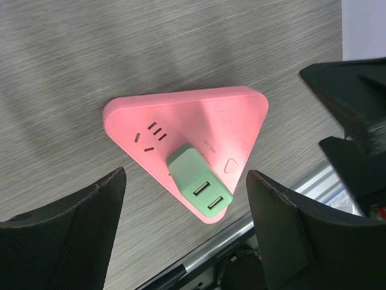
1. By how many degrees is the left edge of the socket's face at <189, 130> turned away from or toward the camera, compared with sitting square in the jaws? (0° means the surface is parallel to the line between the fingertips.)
Toward by 18 deg
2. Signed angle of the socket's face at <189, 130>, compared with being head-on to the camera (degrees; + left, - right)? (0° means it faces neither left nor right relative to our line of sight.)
-19
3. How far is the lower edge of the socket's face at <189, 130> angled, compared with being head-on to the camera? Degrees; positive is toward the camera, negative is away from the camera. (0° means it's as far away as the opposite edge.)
-20
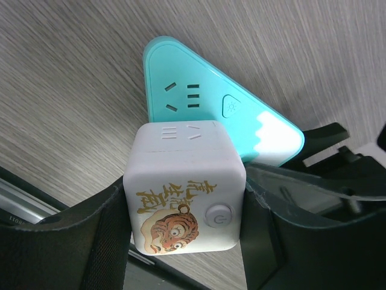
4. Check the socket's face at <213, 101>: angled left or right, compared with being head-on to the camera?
Right
